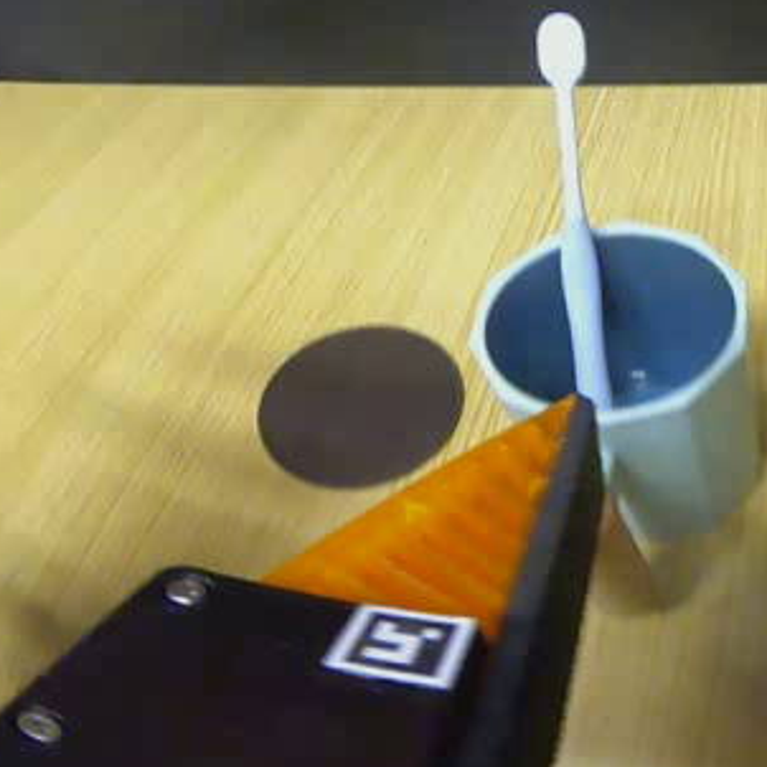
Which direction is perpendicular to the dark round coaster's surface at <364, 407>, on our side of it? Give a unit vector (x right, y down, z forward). [-0.37, -0.53, -0.76]
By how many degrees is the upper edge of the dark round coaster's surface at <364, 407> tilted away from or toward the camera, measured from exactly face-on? 33 deg away
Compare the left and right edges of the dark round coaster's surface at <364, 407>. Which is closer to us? right
